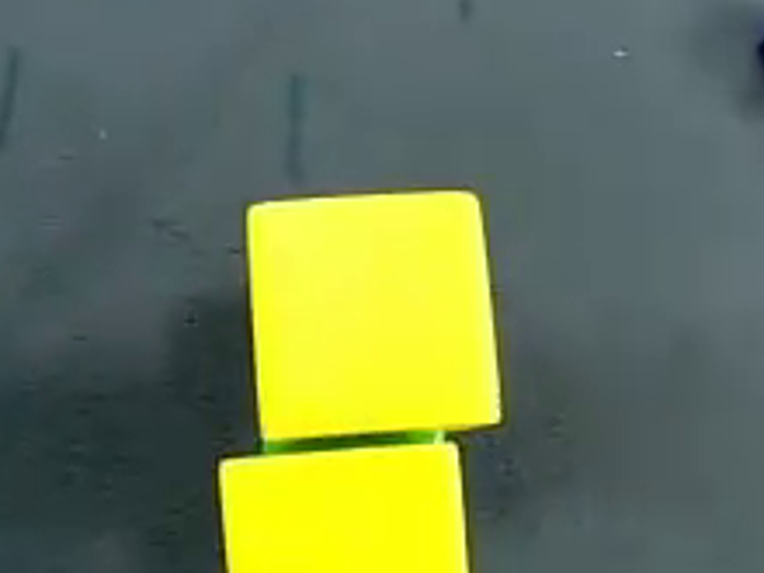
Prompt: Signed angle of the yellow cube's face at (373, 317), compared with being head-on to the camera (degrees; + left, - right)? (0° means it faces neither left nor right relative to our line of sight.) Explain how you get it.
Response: Normal (right, down, forward): [0.04, -0.23, -0.97]
Result: -1

